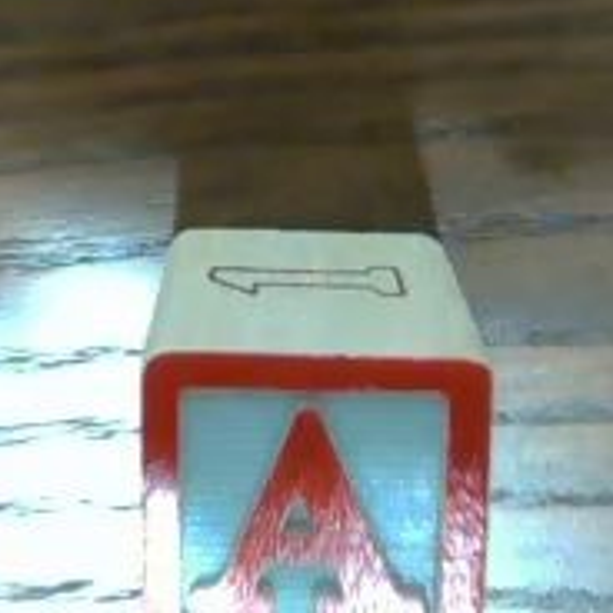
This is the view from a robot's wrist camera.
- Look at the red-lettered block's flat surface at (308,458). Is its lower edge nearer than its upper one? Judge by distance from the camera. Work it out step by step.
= Normal (right, down, forward): x=0.10, y=0.28, z=-0.95
Result: no
